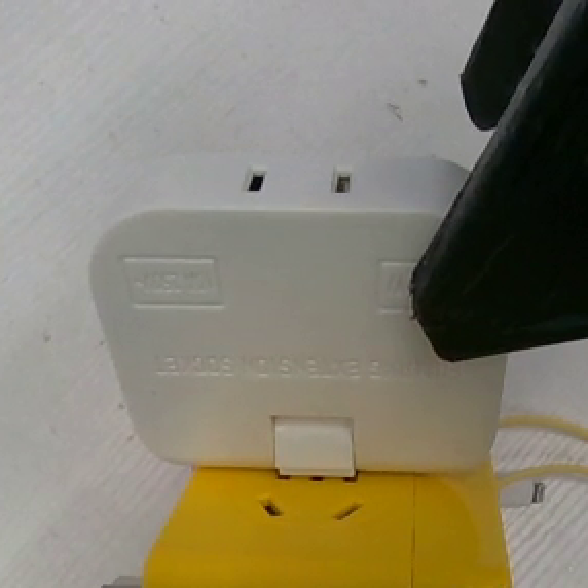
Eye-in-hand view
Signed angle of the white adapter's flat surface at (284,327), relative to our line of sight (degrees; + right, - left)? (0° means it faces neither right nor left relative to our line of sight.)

-5

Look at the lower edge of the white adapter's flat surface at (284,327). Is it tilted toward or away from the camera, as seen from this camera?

away

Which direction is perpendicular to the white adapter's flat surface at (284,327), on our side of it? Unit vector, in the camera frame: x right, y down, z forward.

[-0.07, 0.47, -0.88]

